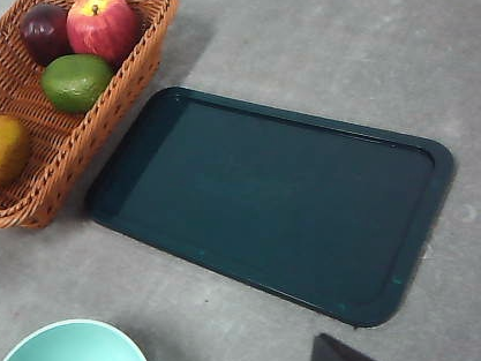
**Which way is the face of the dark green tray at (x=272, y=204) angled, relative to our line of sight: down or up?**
Up

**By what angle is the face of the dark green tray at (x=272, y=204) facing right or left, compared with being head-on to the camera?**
Left by 4 deg

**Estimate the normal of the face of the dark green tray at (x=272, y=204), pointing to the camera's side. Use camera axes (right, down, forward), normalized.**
[-0.11, -0.58, -0.80]

